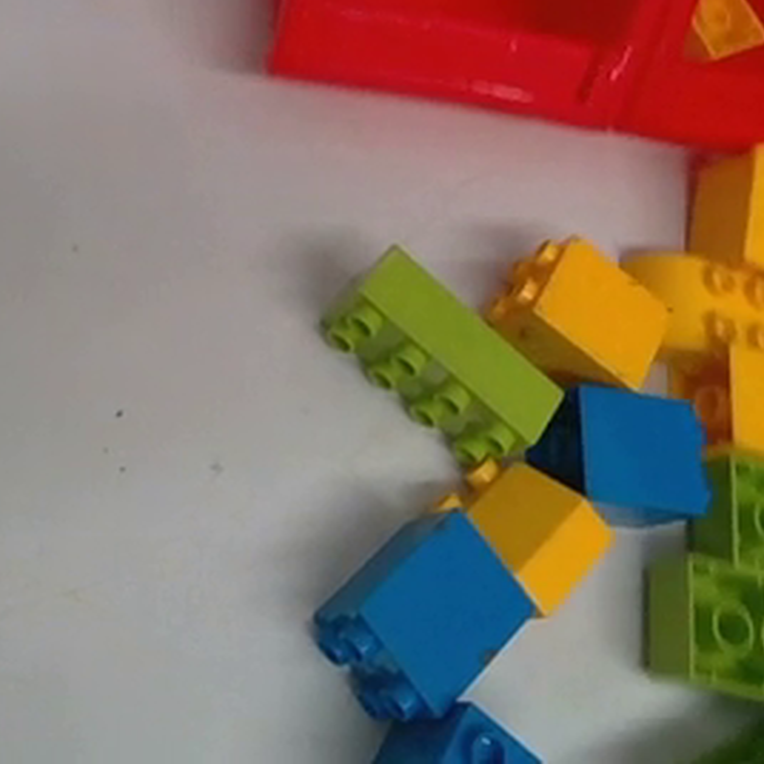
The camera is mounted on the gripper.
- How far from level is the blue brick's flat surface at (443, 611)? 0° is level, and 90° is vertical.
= 2 degrees
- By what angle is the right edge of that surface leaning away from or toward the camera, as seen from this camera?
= 25 degrees away
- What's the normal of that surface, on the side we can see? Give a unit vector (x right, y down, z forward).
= [0.37, -0.25, -0.89]
